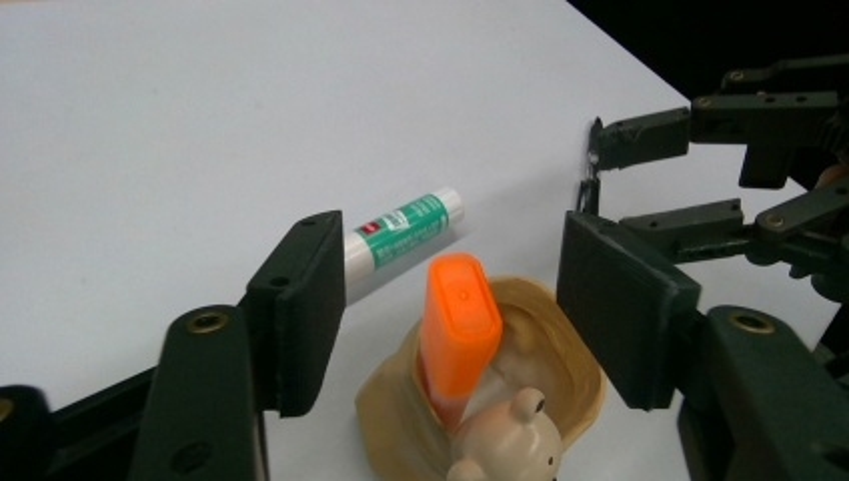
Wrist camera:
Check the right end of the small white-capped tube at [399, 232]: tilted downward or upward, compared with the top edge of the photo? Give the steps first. Ends: right [459, 196]; left [337, 268]
Result: up
